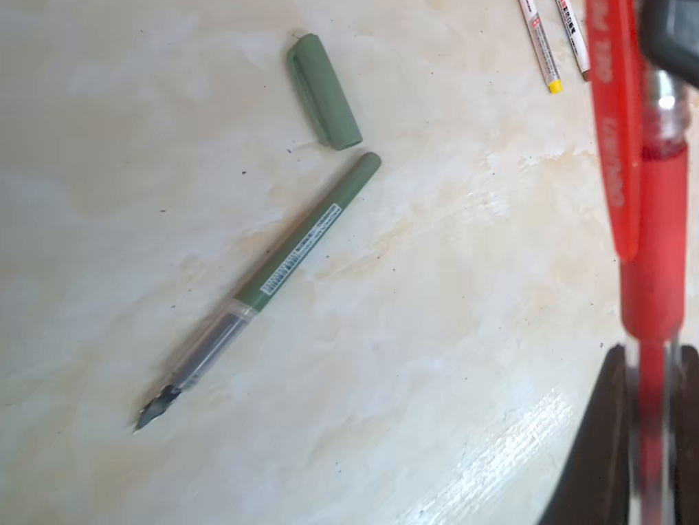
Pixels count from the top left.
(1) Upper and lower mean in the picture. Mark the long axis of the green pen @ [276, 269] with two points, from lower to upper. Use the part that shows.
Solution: [137, 429] and [376, 154]
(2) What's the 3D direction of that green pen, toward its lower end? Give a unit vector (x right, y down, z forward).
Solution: [-0.56, 0.81, -0.17]
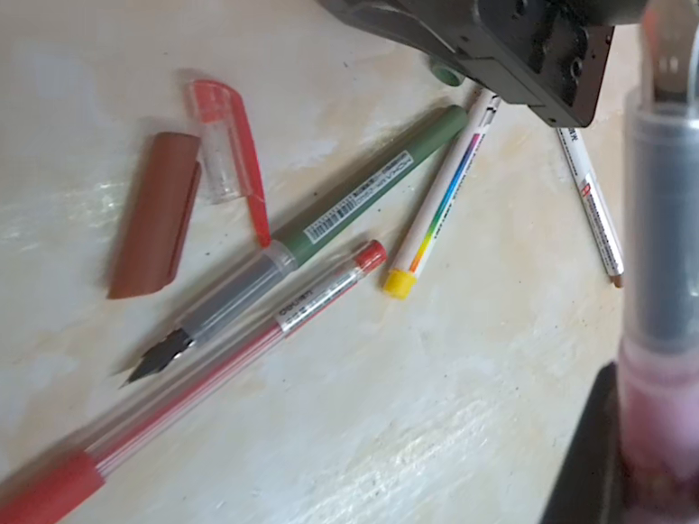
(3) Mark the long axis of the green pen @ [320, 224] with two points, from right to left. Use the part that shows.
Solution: [461, 106] and [129, 382]
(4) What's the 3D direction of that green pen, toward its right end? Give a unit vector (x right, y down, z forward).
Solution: [0.71, -0.64, 0.28]
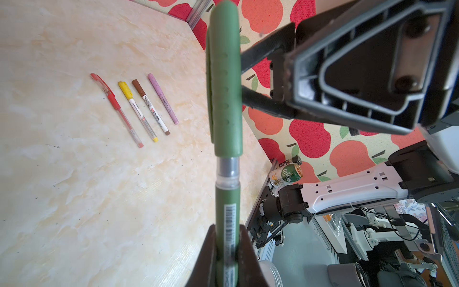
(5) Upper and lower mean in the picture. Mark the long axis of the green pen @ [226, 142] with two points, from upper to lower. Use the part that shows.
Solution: [220, 0] and [231, 286]
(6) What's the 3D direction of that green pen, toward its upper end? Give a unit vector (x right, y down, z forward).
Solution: [-0.03, -0.99, -0.15]
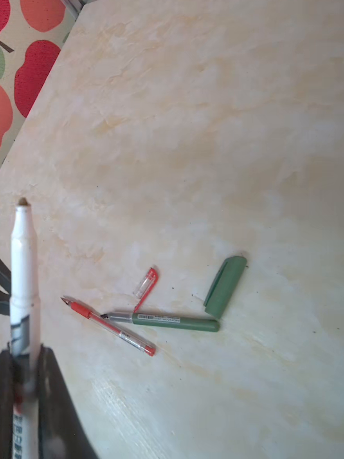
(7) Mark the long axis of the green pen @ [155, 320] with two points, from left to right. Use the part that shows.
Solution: [101, 315] and [219, 326]
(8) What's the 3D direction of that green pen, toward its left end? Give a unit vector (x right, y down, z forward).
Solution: [-0.95, 0.14, 0.28]
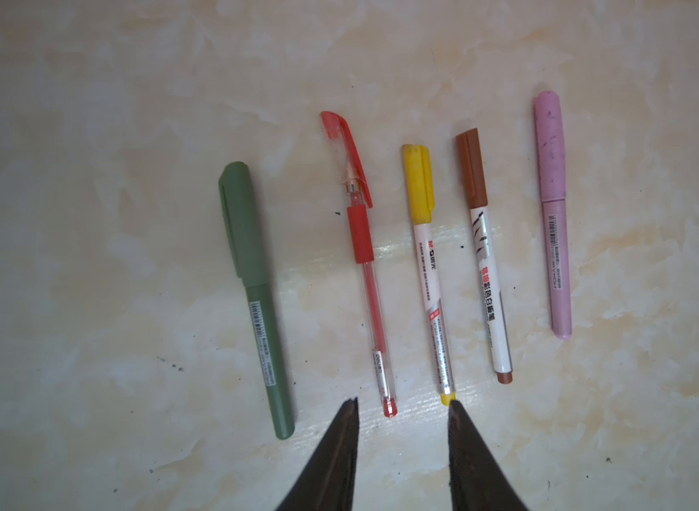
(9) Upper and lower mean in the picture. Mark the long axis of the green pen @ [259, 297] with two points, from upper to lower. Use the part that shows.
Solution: [231, 162] and [287, 437]
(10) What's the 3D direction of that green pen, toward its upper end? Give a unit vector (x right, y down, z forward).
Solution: [-0.18, -0.98, -0.08]
